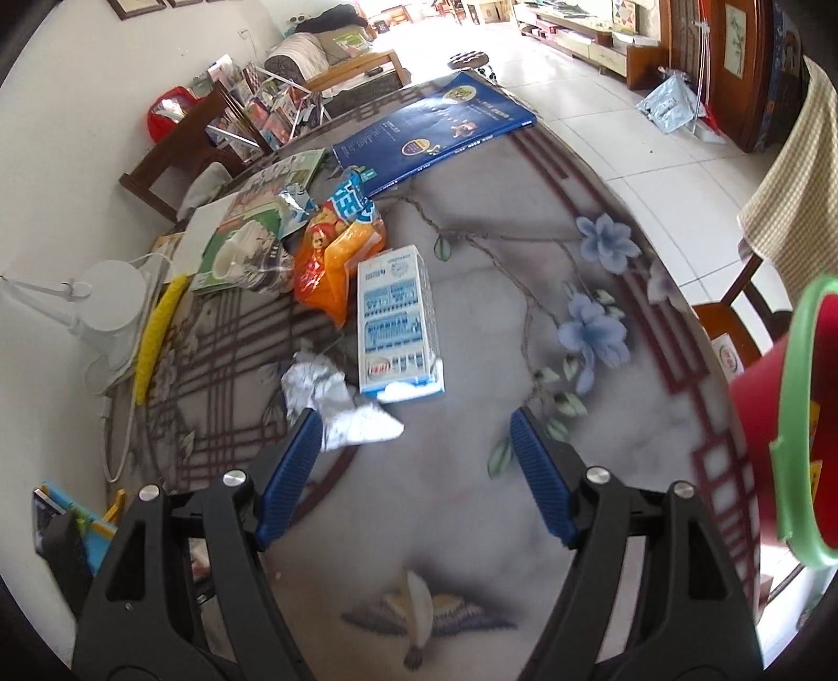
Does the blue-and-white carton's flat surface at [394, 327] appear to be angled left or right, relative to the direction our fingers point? Left
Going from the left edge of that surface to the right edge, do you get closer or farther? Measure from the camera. Closer
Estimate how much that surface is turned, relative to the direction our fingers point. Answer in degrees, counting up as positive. 40
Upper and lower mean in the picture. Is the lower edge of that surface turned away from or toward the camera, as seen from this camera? Toward
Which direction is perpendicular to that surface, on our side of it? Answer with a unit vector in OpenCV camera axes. (-0.31, -0.38, -0.87)
